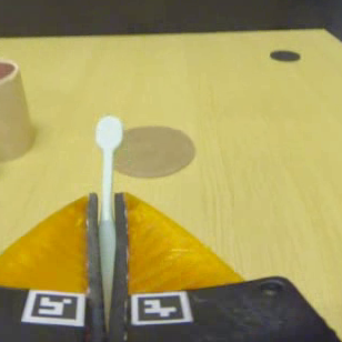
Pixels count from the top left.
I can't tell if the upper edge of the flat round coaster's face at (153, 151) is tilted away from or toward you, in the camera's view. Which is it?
Away
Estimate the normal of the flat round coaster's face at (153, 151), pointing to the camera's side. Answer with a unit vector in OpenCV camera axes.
(0.01, -0.72, -0.70)
